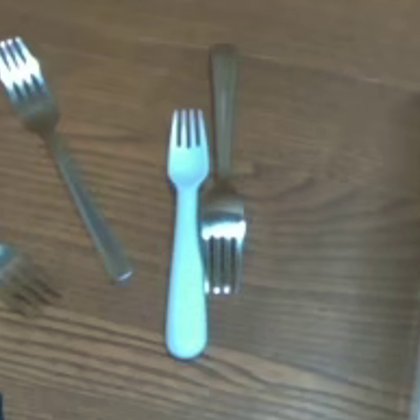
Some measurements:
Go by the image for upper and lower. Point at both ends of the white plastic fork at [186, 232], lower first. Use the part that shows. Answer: [186, 358] and [187, 109]
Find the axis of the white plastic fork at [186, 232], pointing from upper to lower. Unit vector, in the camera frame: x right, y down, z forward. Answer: x=0.02, y=0.87, z=-0.49
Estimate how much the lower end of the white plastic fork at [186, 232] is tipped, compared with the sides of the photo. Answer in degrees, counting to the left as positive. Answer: 0
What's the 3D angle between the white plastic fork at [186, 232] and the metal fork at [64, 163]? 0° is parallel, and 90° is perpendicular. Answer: 27 deg.
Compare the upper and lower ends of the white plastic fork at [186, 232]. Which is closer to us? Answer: The lower end.
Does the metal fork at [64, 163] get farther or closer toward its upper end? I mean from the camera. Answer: Farther.
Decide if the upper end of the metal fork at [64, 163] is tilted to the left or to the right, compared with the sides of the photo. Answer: To the left.
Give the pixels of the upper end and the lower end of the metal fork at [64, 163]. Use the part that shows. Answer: [2, 40] and [124, 279]
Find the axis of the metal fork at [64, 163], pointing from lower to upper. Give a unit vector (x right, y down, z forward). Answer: x=-0.46, y=-0.79, z=0.41
